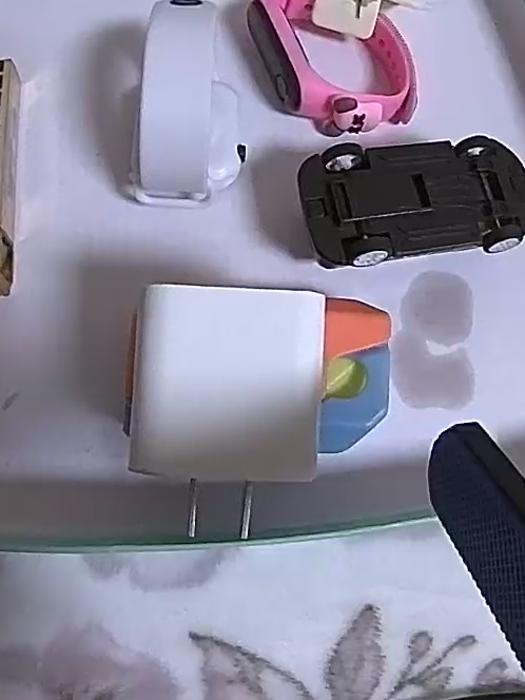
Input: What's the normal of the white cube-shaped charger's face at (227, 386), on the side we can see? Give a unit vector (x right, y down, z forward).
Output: (0.14, -0.02, -0.99)
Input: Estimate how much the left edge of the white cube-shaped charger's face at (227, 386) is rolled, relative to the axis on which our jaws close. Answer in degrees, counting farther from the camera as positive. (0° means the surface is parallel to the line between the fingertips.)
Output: 2
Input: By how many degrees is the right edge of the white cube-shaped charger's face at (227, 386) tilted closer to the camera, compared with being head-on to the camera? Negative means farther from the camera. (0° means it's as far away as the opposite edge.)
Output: -5
